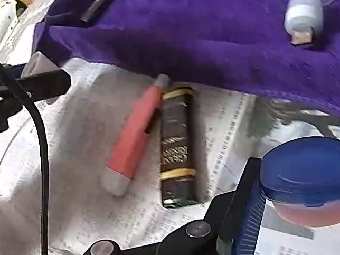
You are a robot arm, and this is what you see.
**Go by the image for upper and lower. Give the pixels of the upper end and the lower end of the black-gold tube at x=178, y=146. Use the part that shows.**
x=180, y=84 and x=179, y=208

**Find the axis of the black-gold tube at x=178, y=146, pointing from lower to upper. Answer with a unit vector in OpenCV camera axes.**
[0.05, -0.86, 0.51]

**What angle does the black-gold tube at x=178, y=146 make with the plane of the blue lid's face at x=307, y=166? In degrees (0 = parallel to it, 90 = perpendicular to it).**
14°

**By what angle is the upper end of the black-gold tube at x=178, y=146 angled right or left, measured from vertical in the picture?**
0°

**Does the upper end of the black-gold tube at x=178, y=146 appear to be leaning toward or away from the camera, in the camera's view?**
away from the camera

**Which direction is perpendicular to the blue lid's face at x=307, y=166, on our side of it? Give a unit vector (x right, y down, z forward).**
[-0.42, -0.67, -0.61]

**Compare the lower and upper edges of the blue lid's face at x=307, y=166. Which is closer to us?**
the lower edge

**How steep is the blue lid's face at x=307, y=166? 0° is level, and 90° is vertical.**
16°

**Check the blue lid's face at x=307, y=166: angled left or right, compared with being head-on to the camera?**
left

